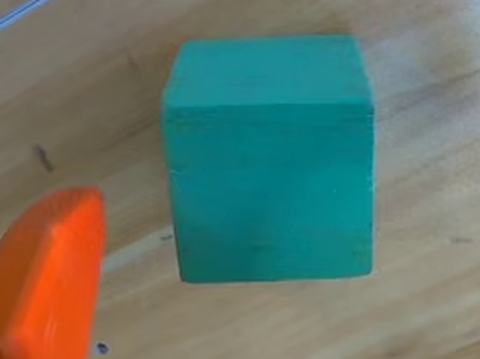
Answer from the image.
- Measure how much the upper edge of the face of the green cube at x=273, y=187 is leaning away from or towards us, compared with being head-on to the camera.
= 29° towards us
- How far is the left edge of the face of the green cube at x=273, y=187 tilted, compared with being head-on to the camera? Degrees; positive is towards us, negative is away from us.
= -1
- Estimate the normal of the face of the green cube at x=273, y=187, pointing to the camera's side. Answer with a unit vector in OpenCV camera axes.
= x=-0.05, y=0.47, z=-0.88
